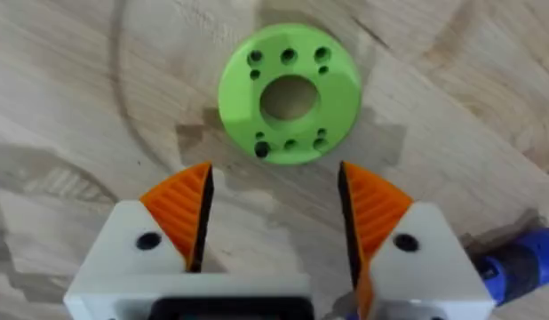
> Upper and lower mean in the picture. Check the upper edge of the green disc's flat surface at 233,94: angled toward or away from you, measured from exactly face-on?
Toward me
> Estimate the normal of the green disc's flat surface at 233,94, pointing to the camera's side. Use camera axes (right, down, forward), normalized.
[0.03, 0.53, -0.85]
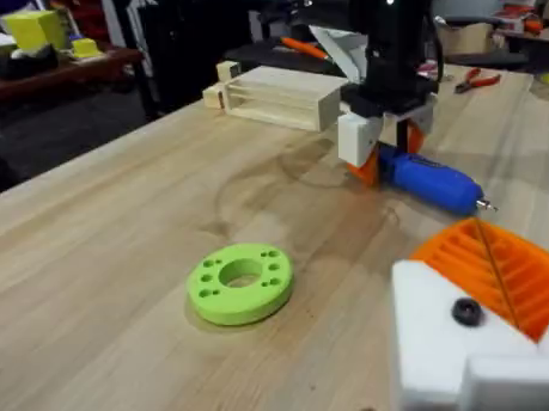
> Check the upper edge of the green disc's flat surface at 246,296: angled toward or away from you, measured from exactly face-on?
Away from me
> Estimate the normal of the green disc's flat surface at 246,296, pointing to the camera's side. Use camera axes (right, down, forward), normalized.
[-0.12, -0.82, -0.55]
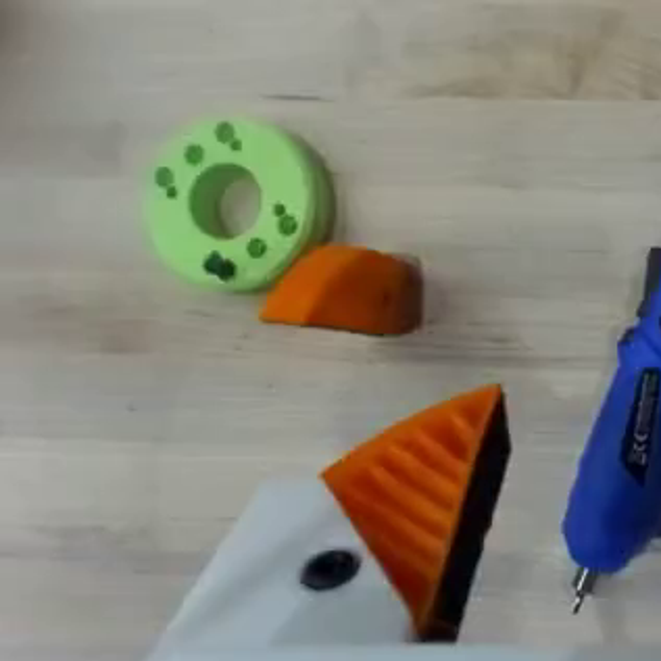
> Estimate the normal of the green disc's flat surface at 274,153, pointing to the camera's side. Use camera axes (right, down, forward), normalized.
[-0.48, -0.06, -0.88]
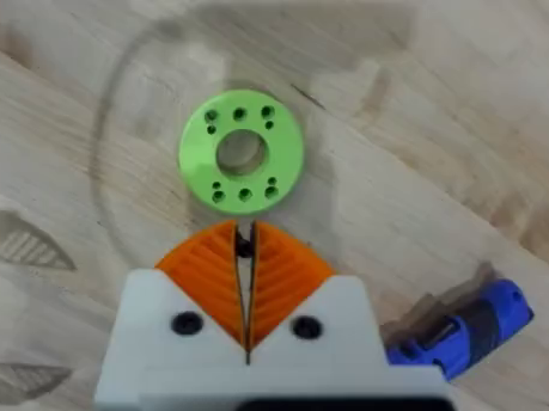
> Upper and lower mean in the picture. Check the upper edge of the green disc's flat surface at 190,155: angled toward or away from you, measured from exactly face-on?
Toward me
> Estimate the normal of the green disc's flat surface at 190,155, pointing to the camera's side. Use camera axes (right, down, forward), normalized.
[0.14, 0.33, -0.93]
